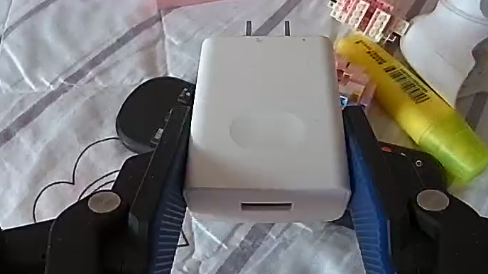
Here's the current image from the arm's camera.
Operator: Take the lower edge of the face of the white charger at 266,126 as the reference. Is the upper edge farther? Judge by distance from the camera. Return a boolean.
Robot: true
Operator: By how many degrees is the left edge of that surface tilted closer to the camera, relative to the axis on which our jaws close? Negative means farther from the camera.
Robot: -1
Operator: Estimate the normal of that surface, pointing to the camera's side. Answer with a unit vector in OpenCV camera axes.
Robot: x=-0.03, y=-0.54, z=-0.84
